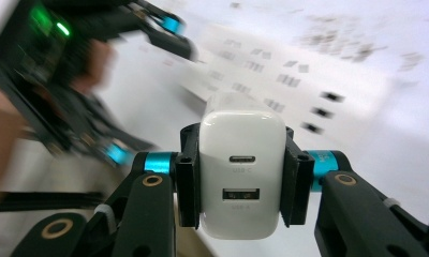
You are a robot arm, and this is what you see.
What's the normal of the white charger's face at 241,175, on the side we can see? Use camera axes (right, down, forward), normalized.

(0.00, 0.25, -0.97)

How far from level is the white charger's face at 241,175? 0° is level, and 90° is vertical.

48°

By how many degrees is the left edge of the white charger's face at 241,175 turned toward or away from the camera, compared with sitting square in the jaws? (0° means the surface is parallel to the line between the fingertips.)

1° away

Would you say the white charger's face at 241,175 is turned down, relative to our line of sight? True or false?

true

